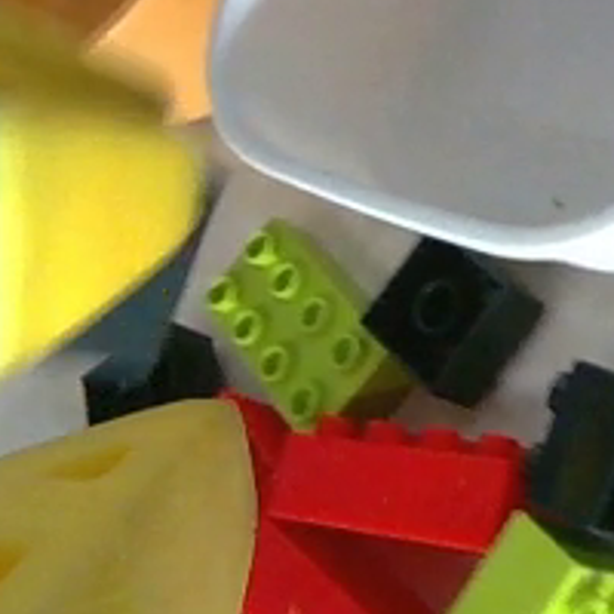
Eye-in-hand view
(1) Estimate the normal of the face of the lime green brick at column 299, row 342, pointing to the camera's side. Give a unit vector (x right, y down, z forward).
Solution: x=-0.63, y=-0.30, z=-0.71
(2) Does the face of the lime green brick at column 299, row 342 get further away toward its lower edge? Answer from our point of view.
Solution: no
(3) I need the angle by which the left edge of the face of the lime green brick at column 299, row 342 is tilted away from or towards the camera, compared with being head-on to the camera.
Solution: away by 42°
